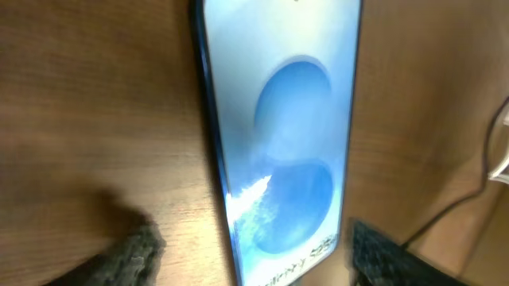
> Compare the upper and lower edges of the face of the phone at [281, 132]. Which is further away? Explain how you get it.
Normal (right, down, forward): (0.56, 0.32, -0.77)
Result: lower
